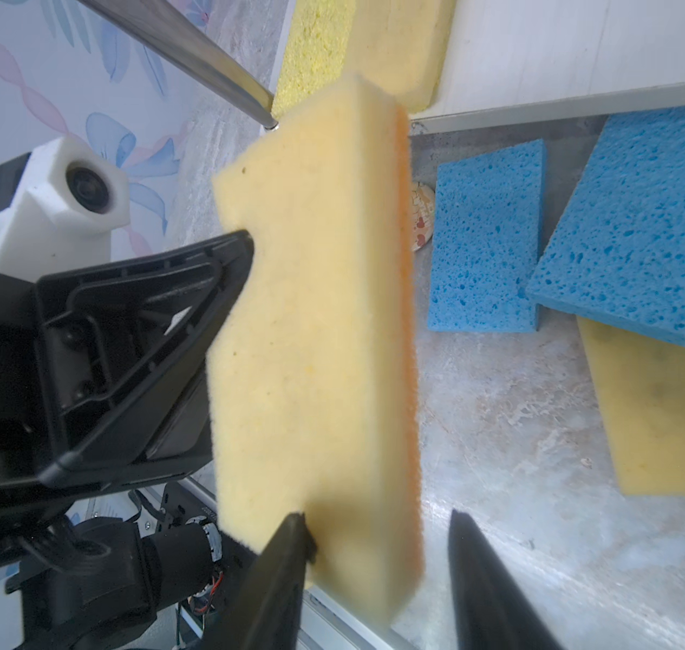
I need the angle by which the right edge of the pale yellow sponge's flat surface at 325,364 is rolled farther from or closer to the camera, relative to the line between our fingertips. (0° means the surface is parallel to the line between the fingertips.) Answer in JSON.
{"direction": "closer", "degrees": 40}
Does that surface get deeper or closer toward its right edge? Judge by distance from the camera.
closer
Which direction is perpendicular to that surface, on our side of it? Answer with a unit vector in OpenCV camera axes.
(-0.70, 0.02, -0.71)
